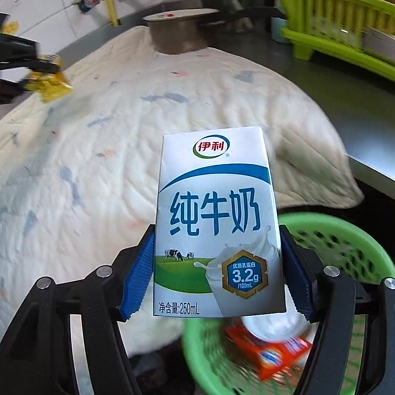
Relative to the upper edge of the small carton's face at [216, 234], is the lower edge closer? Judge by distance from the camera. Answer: Yes
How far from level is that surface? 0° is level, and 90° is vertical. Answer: 6 degrees
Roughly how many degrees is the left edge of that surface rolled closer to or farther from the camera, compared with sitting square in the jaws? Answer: 7 degrees farther from the camera
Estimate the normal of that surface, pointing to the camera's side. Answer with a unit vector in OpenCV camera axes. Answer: [-0.19, -0.42, -0.89]
